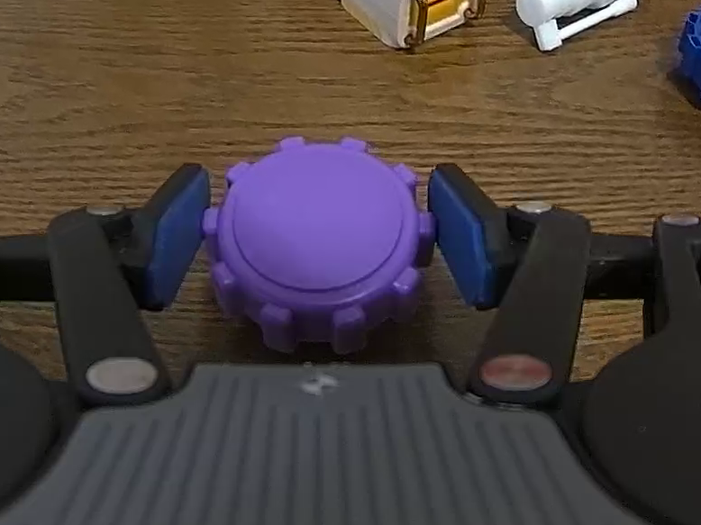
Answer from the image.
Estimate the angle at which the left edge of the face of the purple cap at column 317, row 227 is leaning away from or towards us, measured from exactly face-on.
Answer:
Away by 2 deg.
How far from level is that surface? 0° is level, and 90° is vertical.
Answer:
5 deg.
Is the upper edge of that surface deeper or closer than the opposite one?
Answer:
Deeper.
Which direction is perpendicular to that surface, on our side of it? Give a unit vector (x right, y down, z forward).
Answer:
x=0.00, y=-0.46, z=-0.89
